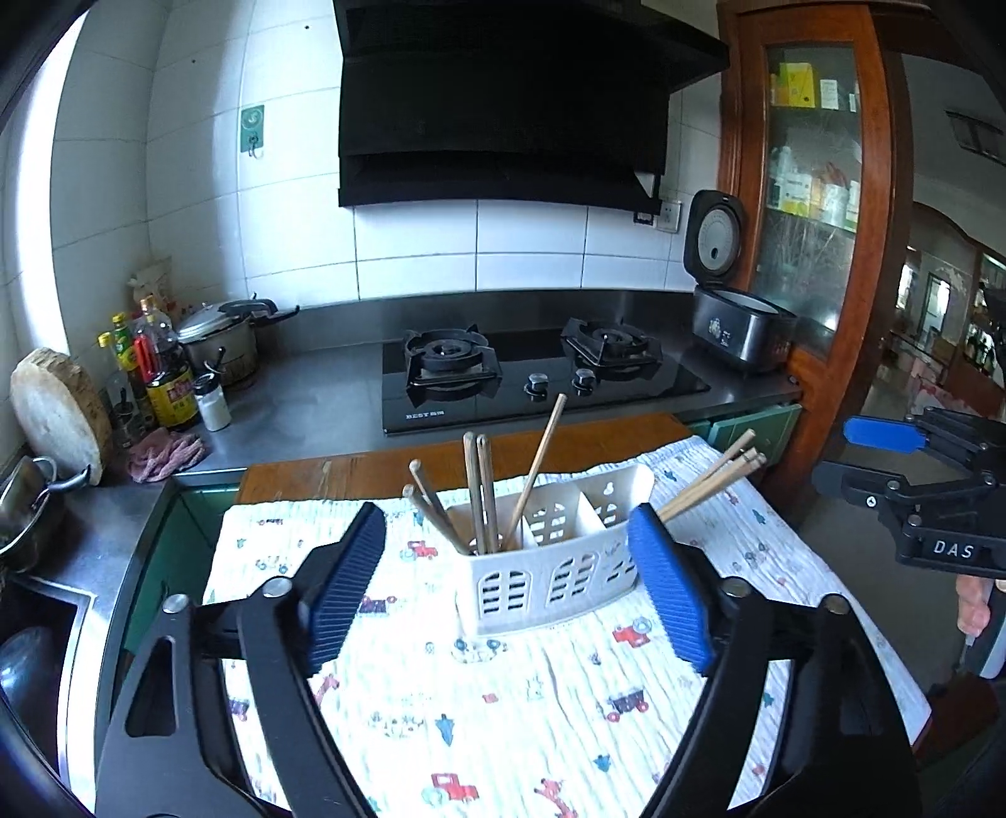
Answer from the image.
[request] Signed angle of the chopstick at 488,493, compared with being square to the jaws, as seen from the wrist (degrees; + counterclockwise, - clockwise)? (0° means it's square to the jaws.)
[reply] 2
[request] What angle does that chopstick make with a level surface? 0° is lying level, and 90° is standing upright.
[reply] 83°
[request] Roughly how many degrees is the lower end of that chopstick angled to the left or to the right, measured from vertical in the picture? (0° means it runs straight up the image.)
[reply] 5° to the right
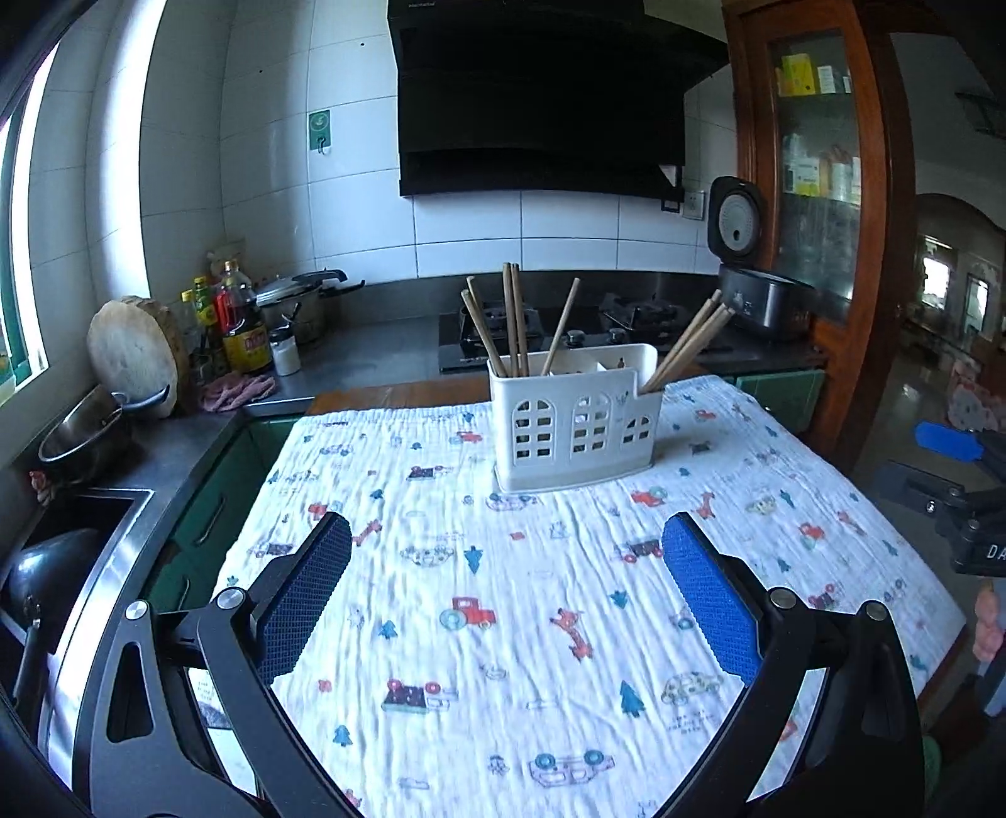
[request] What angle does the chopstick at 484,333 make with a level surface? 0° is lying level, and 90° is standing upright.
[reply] 65°
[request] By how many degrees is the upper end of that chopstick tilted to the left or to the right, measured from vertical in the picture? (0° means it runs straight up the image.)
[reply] 24° to the left
